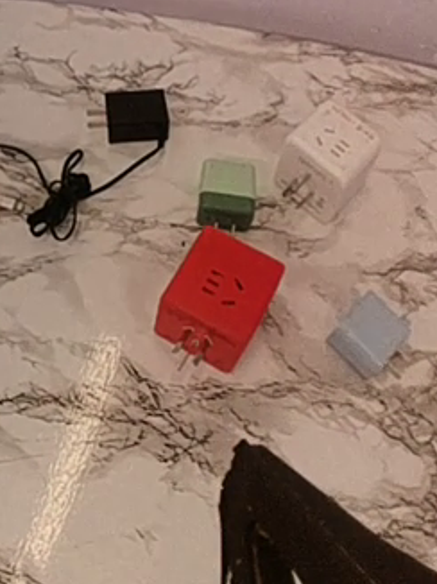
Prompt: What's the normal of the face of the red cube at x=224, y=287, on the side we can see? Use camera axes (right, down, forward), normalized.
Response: [0.18, -0.40, -0.90]

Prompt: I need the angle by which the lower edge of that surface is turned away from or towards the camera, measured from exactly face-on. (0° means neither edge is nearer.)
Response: 25° towards

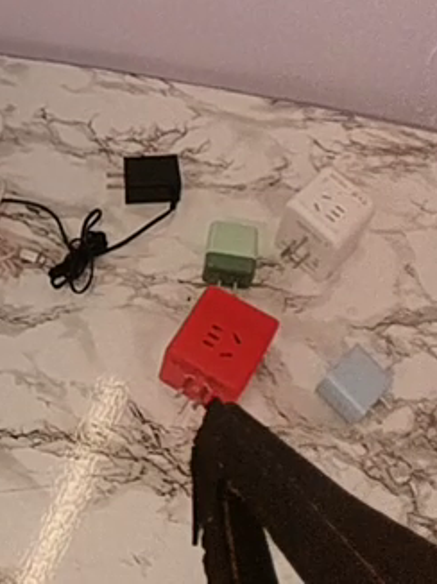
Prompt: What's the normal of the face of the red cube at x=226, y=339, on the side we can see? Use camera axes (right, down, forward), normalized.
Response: [0.17, -0.46, -0.87]

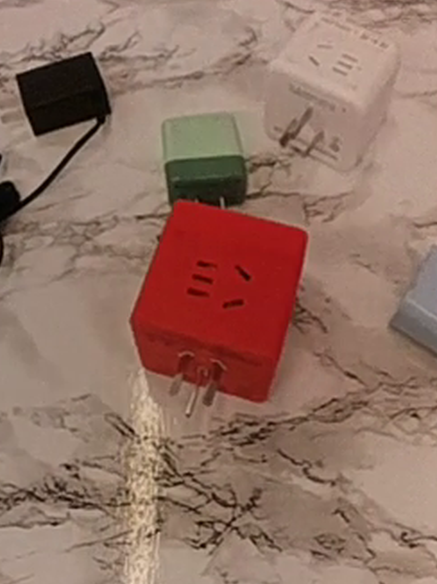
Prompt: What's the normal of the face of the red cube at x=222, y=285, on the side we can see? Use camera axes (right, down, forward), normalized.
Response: [0.03, -0.43, -0.90]

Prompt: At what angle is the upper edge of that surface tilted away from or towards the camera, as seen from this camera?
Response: 26° away

